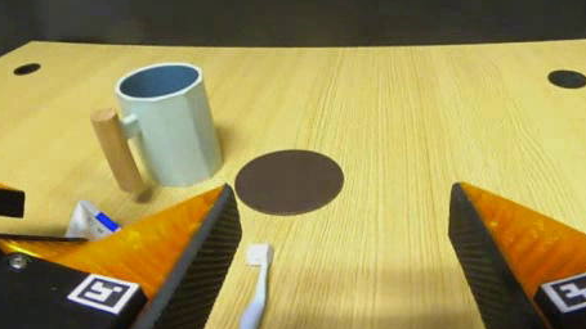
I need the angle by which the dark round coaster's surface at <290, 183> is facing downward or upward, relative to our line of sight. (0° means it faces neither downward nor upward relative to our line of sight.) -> 44 degrees up
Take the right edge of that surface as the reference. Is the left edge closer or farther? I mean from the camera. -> farther
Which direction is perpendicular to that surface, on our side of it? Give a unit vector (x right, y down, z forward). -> [-0.12, -0.72, -0.68]
